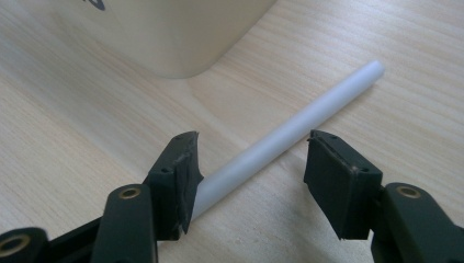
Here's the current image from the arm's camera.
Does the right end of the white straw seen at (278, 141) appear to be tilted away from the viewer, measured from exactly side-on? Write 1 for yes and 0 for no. 1
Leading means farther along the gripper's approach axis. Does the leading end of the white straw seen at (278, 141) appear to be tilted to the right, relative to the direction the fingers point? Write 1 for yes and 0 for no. 1
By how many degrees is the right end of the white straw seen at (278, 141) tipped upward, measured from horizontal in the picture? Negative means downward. 36
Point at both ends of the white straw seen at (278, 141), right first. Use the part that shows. (382, 65) and (185, 208)
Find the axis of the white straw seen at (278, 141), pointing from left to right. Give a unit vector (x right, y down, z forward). x=0.80, y=-0.54, z=0.24
